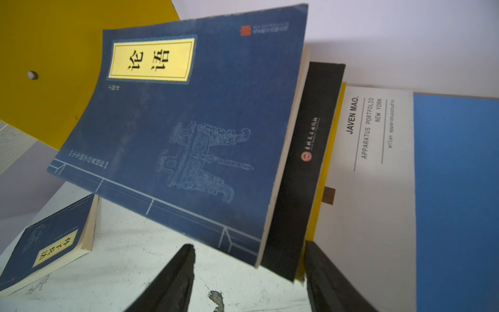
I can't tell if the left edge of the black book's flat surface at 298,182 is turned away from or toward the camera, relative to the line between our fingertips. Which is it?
away
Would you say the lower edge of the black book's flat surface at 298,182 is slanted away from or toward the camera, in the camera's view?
toward
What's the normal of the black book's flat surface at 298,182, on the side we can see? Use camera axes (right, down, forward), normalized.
[-0.23, -0.43, -0.87]
